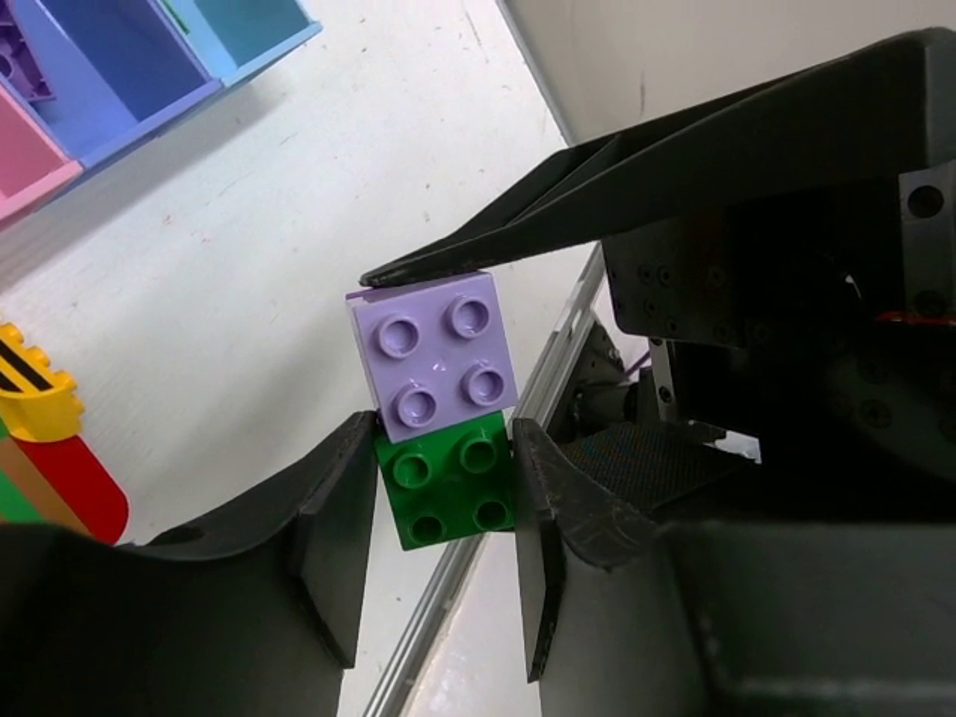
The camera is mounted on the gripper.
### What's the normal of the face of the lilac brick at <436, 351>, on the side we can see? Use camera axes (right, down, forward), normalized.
(0.24, 0.19, -0.95)

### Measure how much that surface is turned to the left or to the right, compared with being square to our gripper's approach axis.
to the right by 17°

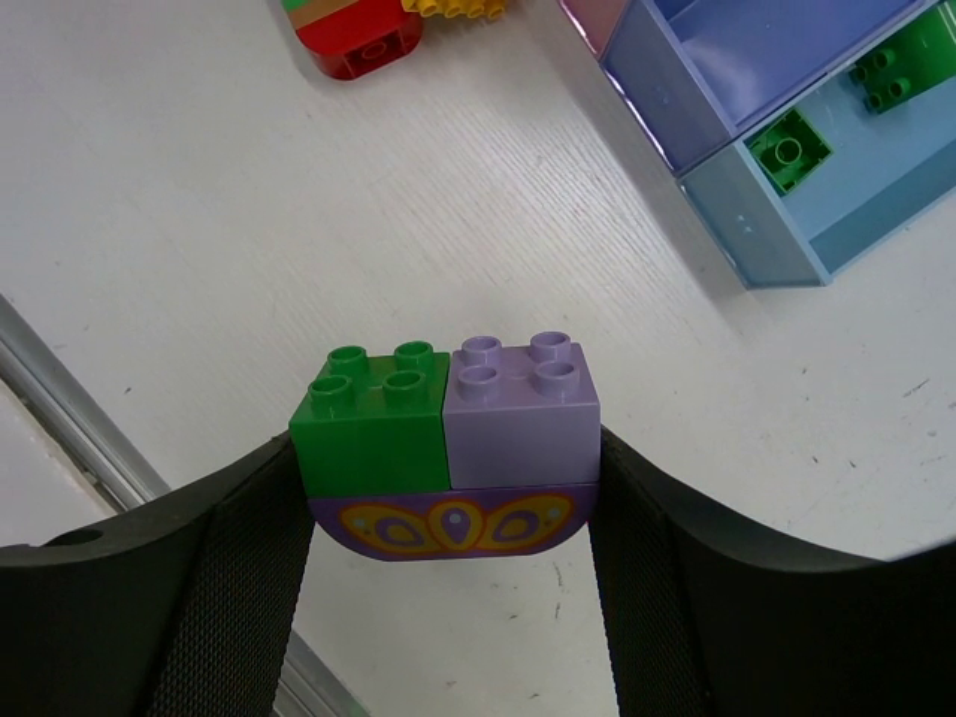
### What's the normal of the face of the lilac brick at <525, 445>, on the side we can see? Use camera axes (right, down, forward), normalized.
(-0.01, 0.34, -0.94)

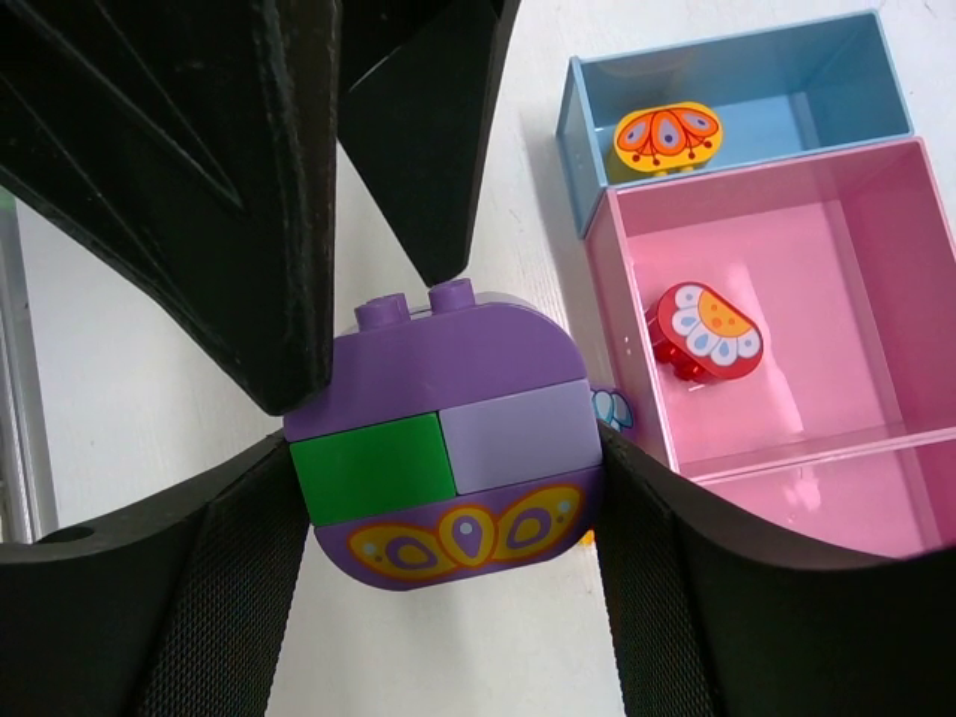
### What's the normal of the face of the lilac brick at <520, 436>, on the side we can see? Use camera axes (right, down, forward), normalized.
(0.04, 0.12, -0.99)

